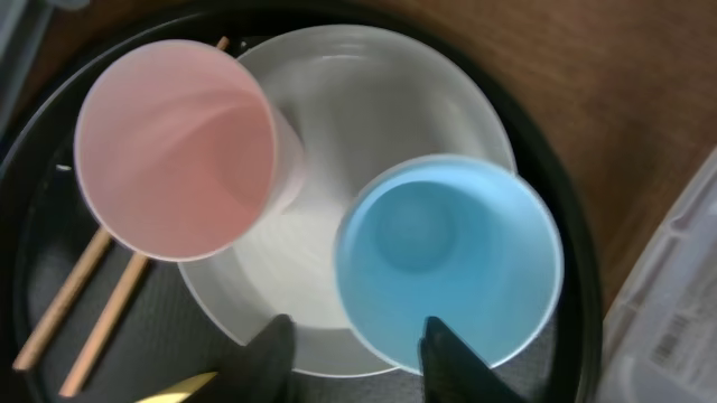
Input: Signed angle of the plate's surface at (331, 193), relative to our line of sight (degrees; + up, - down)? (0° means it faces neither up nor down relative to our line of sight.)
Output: -2
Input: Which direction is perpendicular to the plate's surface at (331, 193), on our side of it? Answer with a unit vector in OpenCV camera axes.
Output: (-0.06, 0.05, -1.00)
